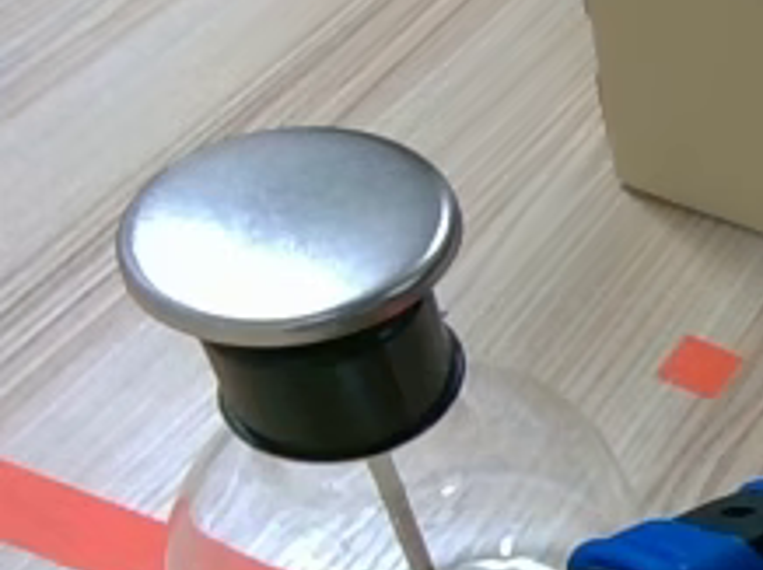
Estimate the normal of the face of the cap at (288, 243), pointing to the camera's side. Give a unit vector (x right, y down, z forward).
(-0.19, -0.69, -0.70)
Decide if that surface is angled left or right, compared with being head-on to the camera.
left
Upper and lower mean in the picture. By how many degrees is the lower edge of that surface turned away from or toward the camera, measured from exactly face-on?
toward by 47°
